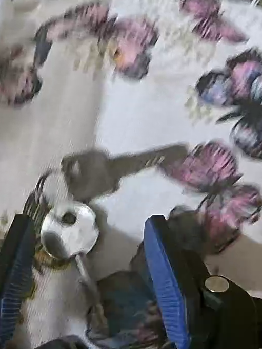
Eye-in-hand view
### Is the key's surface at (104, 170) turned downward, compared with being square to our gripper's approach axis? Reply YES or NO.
NO

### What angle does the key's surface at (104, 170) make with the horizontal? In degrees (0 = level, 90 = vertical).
0 deg.

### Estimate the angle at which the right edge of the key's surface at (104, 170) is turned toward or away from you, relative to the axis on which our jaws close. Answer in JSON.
{"direction": "toward", "degrees": 2}

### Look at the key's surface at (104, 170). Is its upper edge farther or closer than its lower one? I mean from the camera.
Farther.

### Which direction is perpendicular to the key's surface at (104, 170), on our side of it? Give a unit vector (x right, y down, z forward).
x=0.09, y=-0.41, z=-0.91

